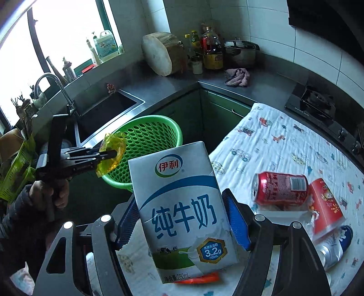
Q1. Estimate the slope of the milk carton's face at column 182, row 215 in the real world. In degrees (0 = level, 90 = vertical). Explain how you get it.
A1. Normal (right, down, forward): (-0.01, -0.40, -0.92)
Up: (-0.18, -0.66, -0.73)
Result: 21 degrees.

